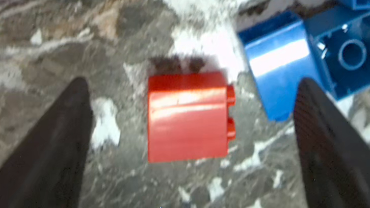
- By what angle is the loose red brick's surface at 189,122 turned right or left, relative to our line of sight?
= right by 6 degrees
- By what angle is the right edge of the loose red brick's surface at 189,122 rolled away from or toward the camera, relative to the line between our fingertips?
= away by 5 degrees
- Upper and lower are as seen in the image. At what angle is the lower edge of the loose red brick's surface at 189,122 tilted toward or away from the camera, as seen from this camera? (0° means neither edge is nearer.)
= away by 32 degrees
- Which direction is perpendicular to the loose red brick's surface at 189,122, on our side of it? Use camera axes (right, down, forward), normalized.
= x=0.08, y=0.49, z=-0.87
